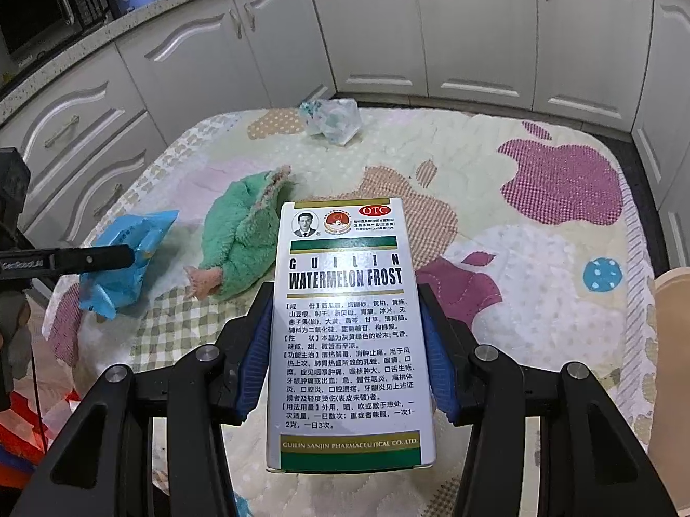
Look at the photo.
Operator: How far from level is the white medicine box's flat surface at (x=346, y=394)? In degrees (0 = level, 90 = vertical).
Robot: 10 degrees
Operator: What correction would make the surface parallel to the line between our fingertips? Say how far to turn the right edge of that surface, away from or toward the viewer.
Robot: turn it away from the viewer by 3 degrees
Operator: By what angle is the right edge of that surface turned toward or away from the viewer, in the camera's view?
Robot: toward by 2 degrees
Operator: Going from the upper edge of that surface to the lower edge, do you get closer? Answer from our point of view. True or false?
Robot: true
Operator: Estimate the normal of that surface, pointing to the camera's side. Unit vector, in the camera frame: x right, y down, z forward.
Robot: [-0.04, -0.57, -0.82]
